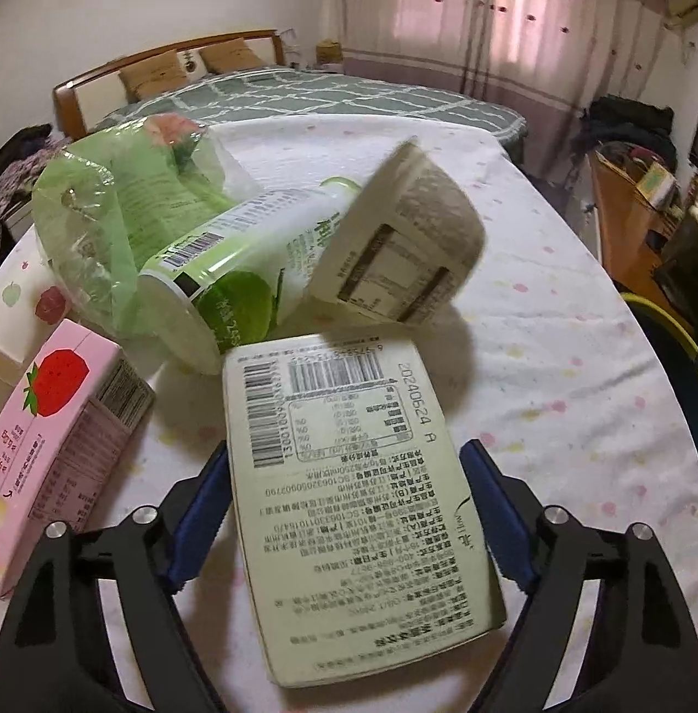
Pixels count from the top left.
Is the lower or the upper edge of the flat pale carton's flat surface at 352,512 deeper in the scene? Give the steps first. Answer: Normal (right, down, forward): [0.07, -0.57, -0.82]
Result: the upper edge
